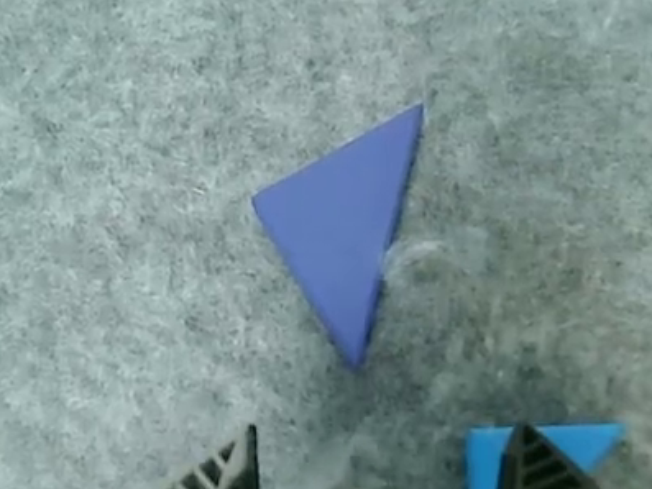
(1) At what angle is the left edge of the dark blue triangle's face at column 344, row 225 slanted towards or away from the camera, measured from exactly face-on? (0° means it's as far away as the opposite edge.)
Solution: away from the camera by 2°
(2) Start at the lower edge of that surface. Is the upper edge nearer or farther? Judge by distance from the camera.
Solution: farther
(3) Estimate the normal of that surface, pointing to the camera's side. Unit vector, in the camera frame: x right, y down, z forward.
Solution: x=-0.05, y=-0.36, z=-0.93
